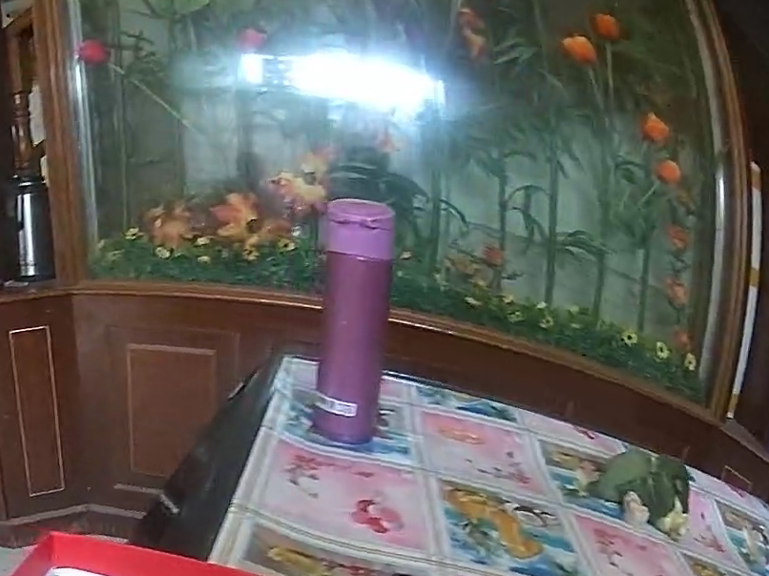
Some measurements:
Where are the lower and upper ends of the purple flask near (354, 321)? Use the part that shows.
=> (341, 443) and (359, 199)
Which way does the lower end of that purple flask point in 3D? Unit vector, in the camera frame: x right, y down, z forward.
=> x=-0.13, y=0.99, z=0.10
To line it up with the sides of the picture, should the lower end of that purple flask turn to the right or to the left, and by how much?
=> Turn it right by 4°
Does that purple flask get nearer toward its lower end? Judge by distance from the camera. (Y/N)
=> N
